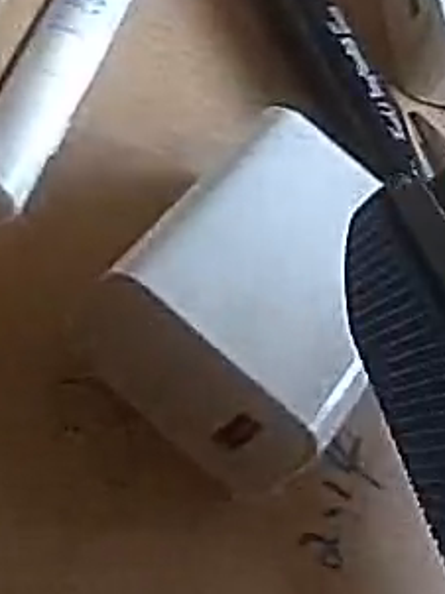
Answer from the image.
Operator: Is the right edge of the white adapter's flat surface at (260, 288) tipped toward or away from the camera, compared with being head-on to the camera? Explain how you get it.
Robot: Normal (right, down, forward): (0.46, -0.44, -0.77)
Result: away
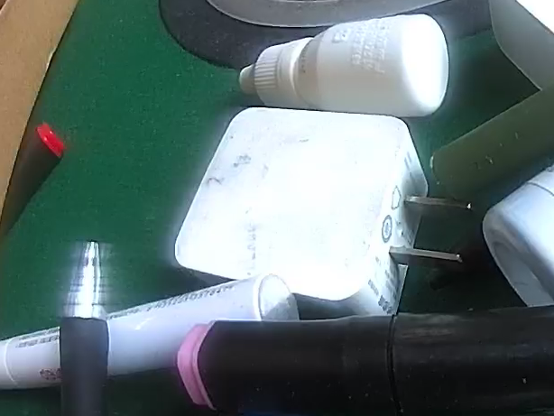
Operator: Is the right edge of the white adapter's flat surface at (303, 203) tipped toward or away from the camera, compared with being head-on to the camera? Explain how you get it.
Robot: Normal (right, down, forward): (-0.42, -0.51, -0.75)
Result: toward
